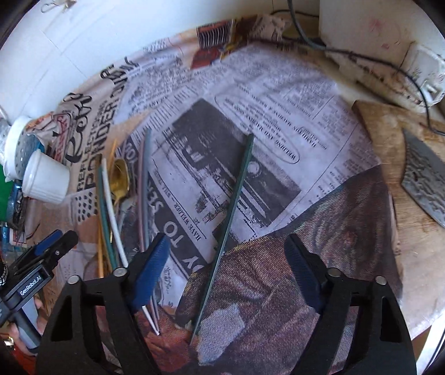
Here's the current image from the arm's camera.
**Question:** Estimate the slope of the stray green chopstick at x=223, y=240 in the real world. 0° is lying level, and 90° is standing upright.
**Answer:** 1 degree

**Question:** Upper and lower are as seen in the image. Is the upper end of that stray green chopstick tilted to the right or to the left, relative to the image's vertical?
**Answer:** right

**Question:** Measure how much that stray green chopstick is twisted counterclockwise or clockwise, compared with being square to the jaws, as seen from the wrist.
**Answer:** 18 degrees CW

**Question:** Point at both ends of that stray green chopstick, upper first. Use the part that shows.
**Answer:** x=252, y=133 and x=191, y=344

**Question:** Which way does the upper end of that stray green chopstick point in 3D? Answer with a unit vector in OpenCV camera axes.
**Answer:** x=0.28, y=-0.94, z=0.21

